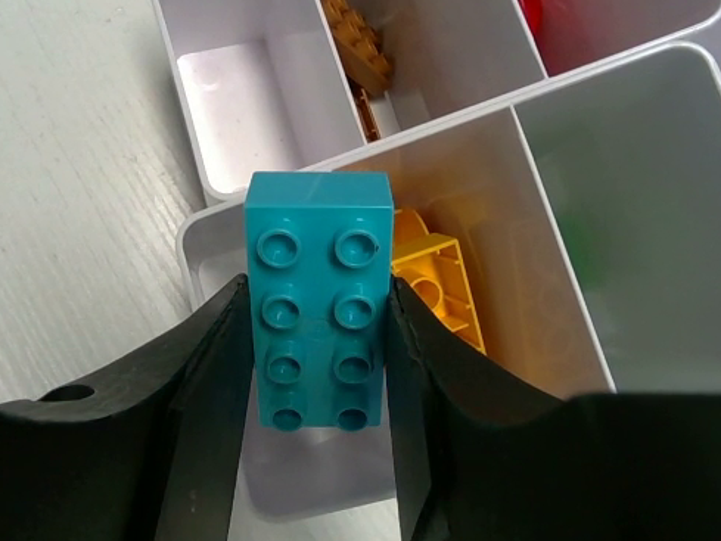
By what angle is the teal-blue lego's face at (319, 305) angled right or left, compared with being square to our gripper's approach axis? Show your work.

Normal (right, down, forward): [0.01, 0.43, -0.90]
Fingers: [-0.01, -0.82, 0.57]
Result: 1 degree left.

